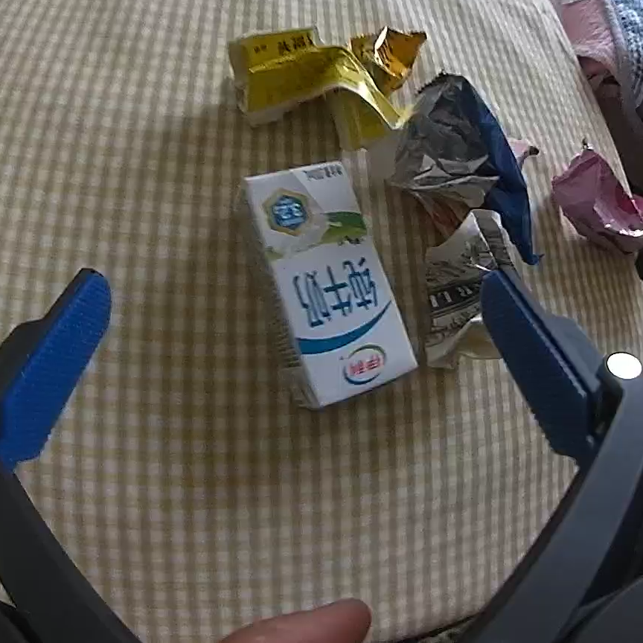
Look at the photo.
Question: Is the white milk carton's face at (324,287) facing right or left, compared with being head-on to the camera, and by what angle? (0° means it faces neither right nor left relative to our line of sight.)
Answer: 18 degrees right

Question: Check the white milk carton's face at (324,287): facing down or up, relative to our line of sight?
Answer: up

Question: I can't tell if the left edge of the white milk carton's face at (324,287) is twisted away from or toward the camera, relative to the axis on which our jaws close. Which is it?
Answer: toward

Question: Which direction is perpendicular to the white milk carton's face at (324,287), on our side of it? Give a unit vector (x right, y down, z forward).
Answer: (0.29, -0.12, -0.95)

